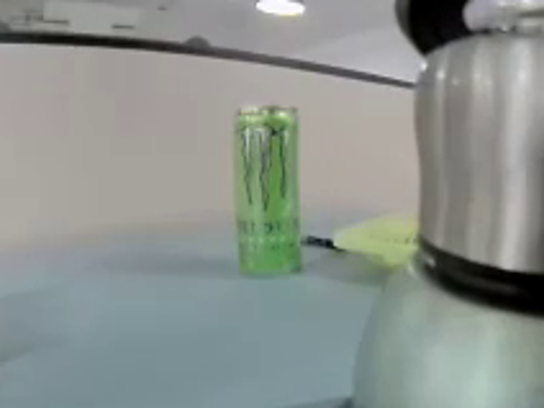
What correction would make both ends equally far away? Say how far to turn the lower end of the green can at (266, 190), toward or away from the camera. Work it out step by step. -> Ends: lower (272, 274); upper (265, 105)
Axis, upper to lower (right, down, forward): x=0.05, y=0.98, z=0.17
Result: turn it 8° toward the camera
